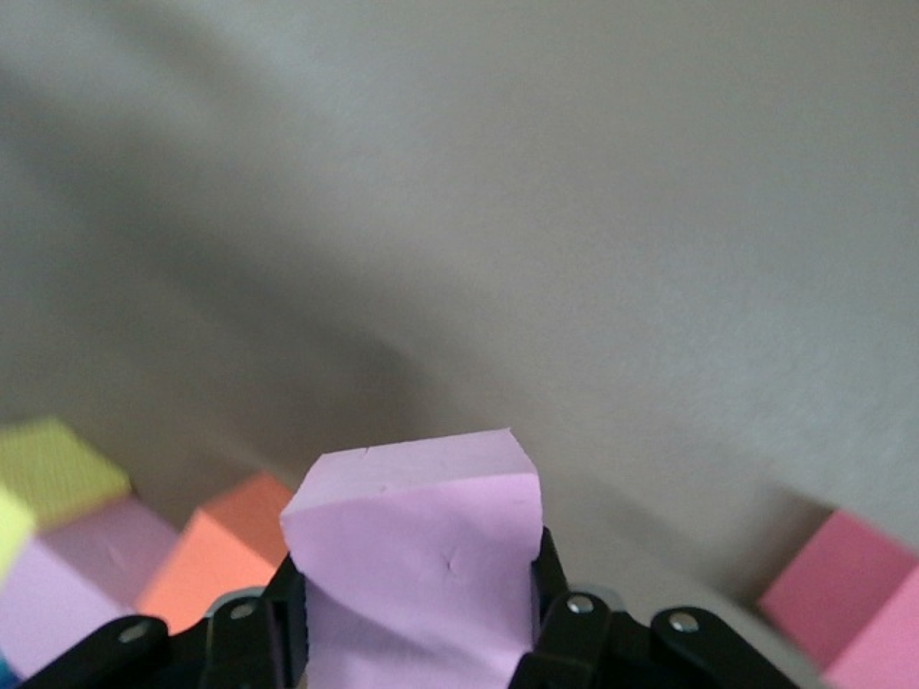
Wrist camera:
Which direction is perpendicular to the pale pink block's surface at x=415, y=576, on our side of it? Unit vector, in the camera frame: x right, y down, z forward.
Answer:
x=0.08, y=0.04, z=-1.00
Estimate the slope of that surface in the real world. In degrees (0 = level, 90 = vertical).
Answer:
13 degrees
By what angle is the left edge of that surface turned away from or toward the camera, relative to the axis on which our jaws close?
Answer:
toward by 4 degrees
